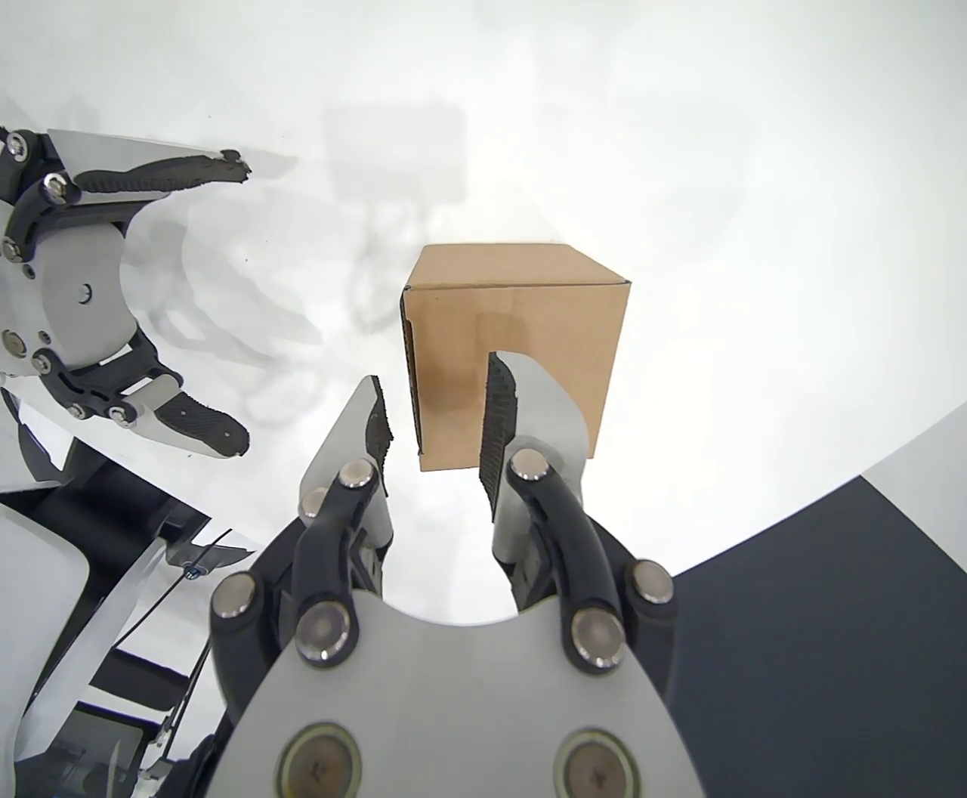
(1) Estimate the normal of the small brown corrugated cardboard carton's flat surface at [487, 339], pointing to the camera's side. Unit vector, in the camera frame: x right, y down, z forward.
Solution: x=0.13, y=0.54, z=-0.84
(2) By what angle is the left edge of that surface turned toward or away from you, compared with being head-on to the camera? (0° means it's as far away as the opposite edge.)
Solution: toward by 9°
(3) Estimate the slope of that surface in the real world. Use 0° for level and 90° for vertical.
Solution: 5°
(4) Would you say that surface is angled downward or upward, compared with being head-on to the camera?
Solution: down
